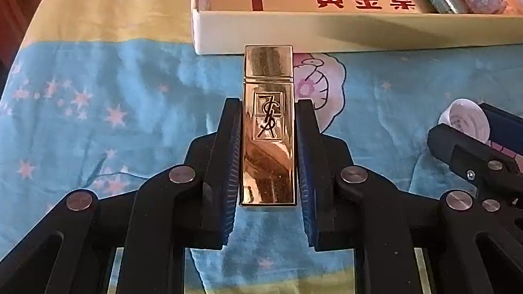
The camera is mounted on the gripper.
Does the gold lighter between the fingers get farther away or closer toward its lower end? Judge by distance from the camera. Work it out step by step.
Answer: Ends: lower [269, 206]; upper [268, 45]
Axis, upper to lower (right, down, forward): (0.00, 0.99, -0.15)
Result: closer
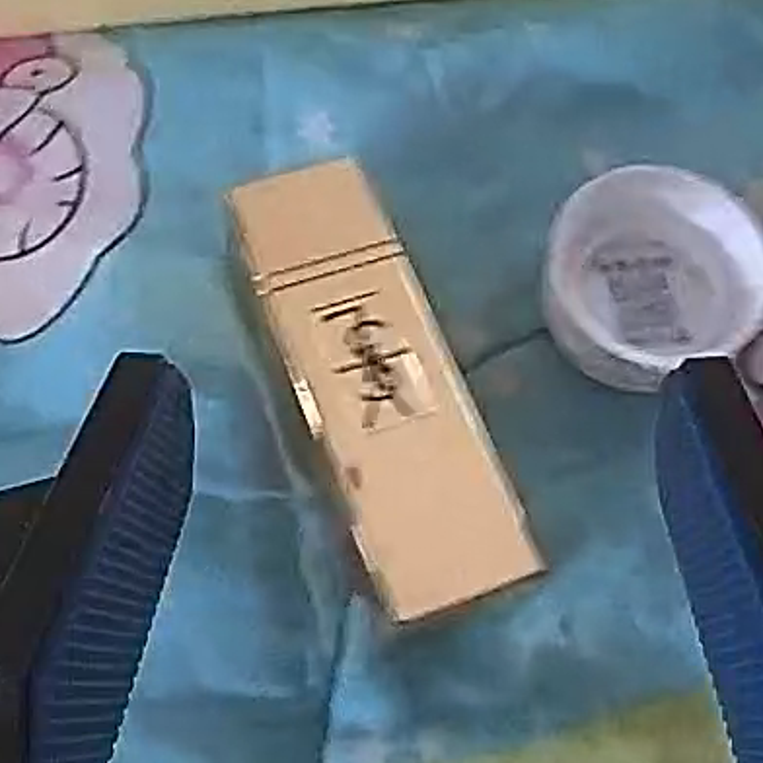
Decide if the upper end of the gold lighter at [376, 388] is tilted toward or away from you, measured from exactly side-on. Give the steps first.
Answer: Ends: upper [286, 167]; lower [471, 607]
Axis, lower to upper (right, down, forward): (-0.36, -0.87, 0.34)
Result: away
